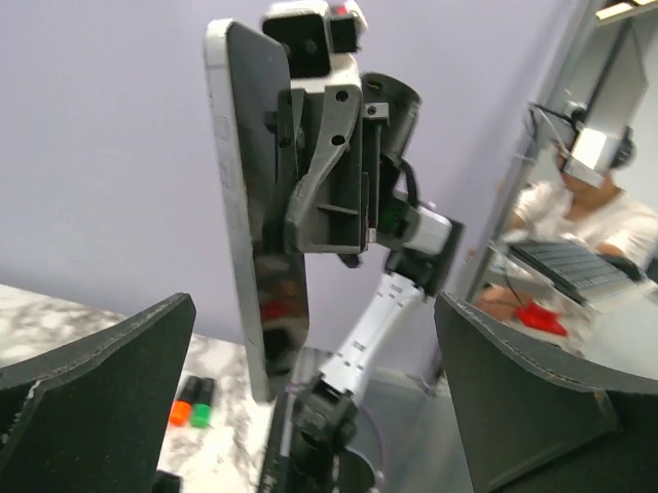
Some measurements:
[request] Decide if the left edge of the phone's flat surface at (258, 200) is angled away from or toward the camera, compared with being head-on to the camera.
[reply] toward
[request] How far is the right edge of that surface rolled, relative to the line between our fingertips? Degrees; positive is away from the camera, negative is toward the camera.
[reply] 77
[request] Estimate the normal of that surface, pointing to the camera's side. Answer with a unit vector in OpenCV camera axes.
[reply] x=0.97, y=0.00, z=-0.24
